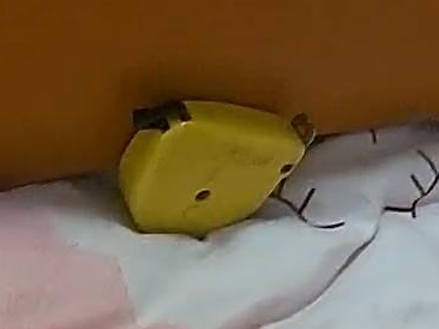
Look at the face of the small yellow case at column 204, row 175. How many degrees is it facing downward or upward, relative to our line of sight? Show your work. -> Normal (right, down, forward): [0.39, 0.55, -0.74]
Result: Downward by 37°
